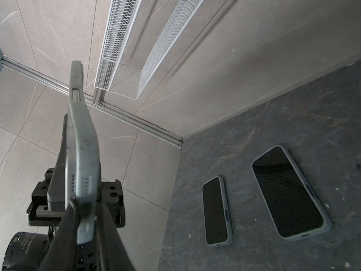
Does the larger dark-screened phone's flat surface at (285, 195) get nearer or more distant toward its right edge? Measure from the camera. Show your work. Normal (right, down, forward): (-0.84, -0.36, -0.39)
Result: Nearer
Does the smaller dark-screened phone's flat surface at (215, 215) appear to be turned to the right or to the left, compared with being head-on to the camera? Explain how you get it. Normal (right, down, forward): (-0.85, -0.37, -0.38)
Result: Left
